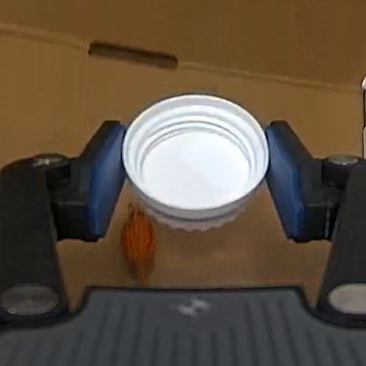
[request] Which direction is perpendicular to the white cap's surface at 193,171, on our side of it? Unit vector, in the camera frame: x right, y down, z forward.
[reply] x=-0.01, y=-0.47, z=-0.88
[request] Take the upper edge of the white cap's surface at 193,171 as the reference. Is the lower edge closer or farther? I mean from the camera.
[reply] Closer
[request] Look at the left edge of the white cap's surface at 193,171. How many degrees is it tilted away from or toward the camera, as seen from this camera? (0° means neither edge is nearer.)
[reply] Toward by 1°
